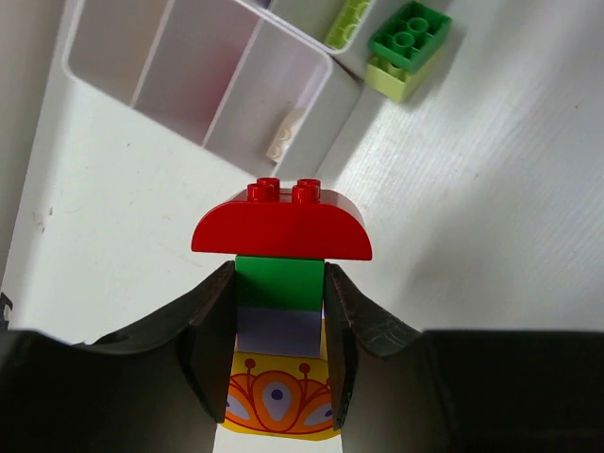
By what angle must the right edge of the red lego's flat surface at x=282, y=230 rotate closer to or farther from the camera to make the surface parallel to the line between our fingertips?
Turn it 5° farther from the camera
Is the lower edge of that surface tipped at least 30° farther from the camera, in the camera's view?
Nope
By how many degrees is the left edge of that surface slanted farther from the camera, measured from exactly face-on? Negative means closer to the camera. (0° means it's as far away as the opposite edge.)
8
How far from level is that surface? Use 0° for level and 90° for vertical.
22°
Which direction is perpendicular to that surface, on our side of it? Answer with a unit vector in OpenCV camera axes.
x=-0.08, y=0.22, z=-0.97
